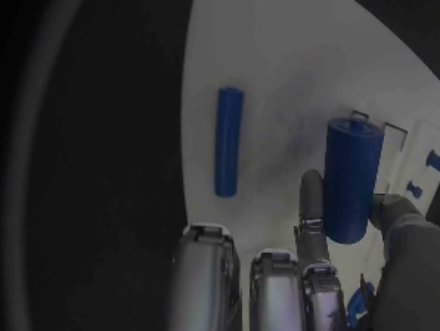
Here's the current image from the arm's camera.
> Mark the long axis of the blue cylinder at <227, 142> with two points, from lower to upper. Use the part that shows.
<226, 197> and <231, 87>
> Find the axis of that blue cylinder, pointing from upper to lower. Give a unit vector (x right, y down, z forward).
(0.01, 0.92, 0.38)
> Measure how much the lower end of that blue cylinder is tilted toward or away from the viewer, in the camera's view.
18° away from the viewer
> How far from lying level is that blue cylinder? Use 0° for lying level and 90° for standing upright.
2°
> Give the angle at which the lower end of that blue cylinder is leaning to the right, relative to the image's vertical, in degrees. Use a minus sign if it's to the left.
-3
